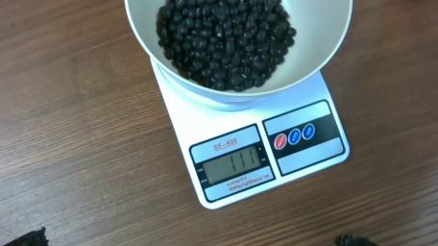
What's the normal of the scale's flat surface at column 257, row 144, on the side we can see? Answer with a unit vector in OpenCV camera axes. (0.11, -0.12, -0.99)
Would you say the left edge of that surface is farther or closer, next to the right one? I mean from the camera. closer
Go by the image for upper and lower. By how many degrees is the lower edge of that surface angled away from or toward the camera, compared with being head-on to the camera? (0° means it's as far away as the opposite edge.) toward by 3 degrees
